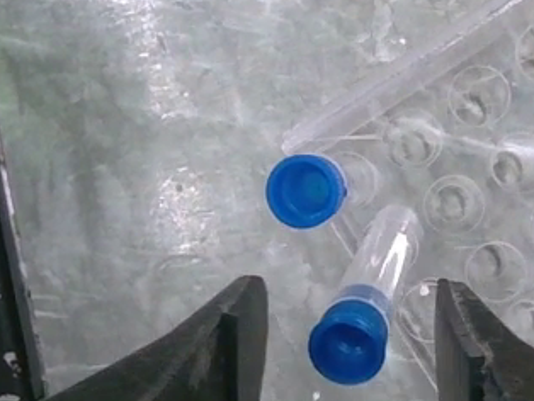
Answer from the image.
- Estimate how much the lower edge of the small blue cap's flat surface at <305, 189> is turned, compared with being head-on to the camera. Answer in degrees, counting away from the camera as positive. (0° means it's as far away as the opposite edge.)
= 3
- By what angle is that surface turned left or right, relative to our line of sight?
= Left by 3 degrees.
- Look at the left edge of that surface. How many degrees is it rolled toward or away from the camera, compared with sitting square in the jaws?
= Toward by 3 degrees.
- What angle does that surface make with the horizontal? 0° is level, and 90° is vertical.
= 7 degrees.
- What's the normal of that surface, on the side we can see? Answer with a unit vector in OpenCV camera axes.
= (-0.11, 0.06, -0.99)
